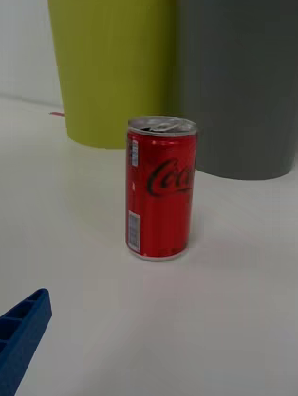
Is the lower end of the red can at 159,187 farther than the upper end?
Yes

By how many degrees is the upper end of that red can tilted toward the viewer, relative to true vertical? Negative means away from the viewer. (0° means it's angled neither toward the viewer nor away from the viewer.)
0

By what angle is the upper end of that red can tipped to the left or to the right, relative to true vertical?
To the right by 1 degree

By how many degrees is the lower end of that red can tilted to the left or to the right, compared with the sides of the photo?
To the left by 5 degrees

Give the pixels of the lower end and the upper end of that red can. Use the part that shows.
154,259 and 165,116

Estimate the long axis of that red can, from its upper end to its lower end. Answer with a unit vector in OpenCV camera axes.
[-0.06, 0.90, 0.43]

